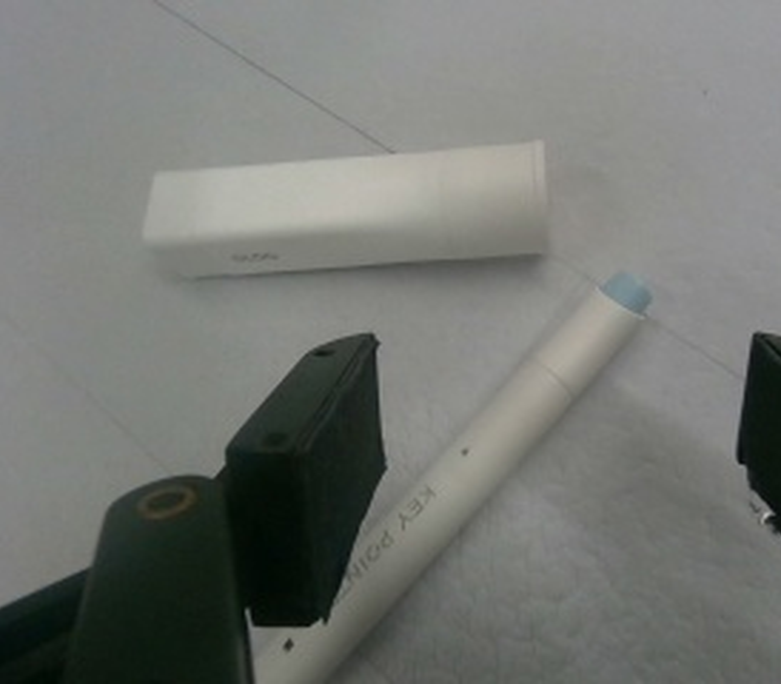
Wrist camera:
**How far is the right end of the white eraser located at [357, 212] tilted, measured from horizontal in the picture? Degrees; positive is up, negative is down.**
5

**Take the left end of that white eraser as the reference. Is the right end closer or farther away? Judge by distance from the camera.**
closer

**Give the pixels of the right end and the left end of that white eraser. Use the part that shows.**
[547, 195] and [142, 232]

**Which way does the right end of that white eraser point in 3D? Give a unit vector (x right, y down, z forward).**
[0.96, -0.07, -0.26]

